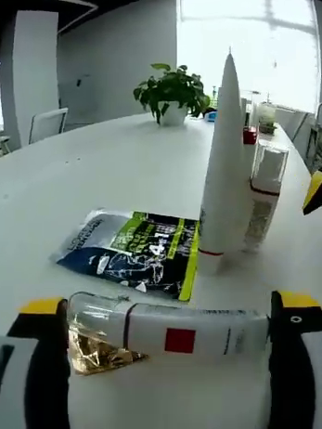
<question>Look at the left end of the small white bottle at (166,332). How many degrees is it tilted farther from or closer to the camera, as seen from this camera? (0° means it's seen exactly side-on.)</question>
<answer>8 degrees farther</answer>
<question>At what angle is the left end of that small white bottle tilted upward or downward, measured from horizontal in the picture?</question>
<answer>8 degrees up</answer>
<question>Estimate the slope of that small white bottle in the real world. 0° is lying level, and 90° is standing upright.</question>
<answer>2 degrees</answer>
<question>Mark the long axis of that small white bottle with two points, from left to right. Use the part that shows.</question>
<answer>(67,306) and (268,334)</answer>
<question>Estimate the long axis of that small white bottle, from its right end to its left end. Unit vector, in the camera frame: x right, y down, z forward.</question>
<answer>x=-0.98, y=-0.07, z=0.20</answer>
